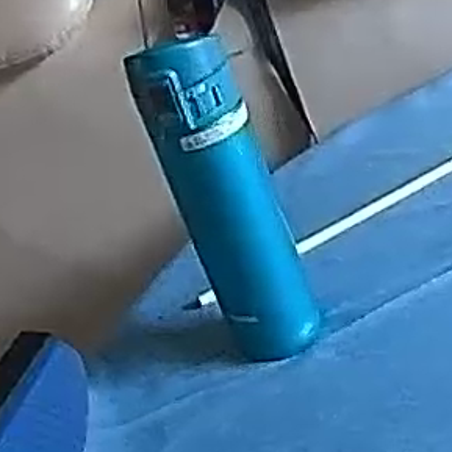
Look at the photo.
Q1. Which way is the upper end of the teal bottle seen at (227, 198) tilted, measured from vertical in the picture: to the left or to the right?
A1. Left.

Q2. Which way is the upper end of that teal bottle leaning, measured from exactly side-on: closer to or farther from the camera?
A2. Closer.

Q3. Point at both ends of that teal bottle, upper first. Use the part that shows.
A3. (172, 38) and (285, 356)

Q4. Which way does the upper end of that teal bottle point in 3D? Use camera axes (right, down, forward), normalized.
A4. (-0.30, -0.83, -0.47)

